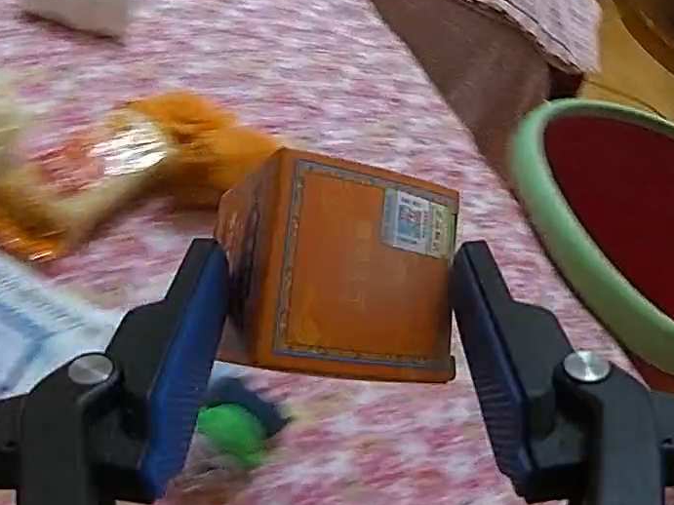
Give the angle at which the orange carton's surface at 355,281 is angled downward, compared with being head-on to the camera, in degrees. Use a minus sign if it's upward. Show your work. Normal (right, down, forward): [0.37, -0.06, -0.93]
Result: -1
